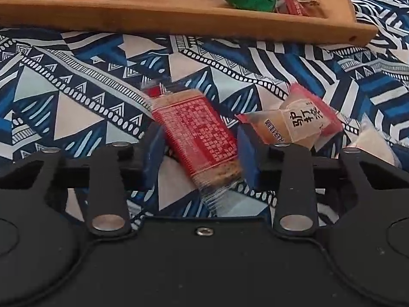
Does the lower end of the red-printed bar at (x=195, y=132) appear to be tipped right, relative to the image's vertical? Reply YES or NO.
YES
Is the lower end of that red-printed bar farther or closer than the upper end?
closer
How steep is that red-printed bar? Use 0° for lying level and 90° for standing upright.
0 deg
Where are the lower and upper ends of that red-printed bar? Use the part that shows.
(x=228, y=185) and (x=163, y=79)
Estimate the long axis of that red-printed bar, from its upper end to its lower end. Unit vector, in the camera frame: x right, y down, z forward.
x=0.47, y=0.78, z=-0.41
